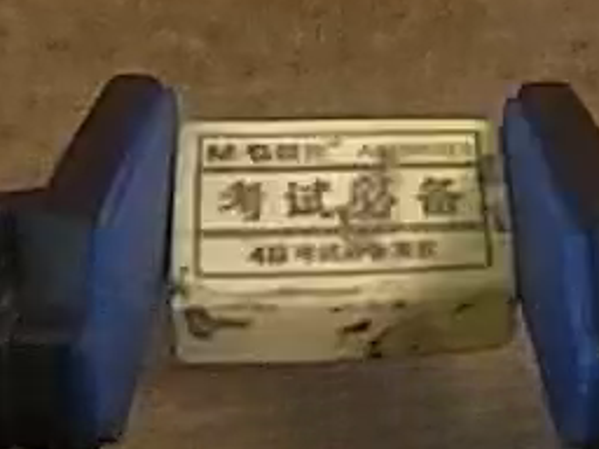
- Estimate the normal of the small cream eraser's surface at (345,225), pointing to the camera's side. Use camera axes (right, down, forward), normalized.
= [0.03, -0.64, -0.77]
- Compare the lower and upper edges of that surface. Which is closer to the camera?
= The lower edge.
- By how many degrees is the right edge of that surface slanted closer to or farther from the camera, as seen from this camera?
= Farther from the camera by 3°.
